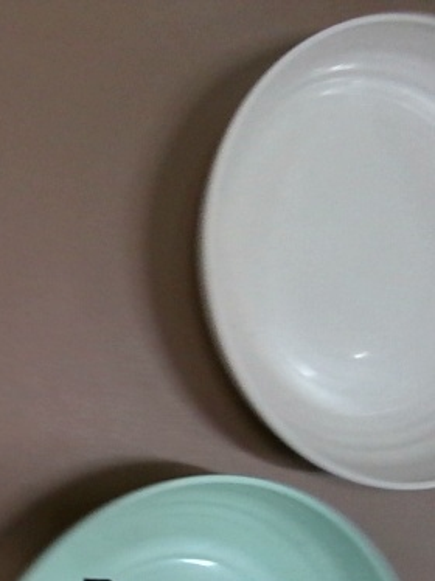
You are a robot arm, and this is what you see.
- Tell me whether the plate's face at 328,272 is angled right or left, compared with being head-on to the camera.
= right
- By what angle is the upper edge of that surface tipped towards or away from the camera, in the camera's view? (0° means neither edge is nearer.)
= away by 11 deg
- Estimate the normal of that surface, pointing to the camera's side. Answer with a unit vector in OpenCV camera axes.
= x=0.60, y=-0.12, z=-0.79
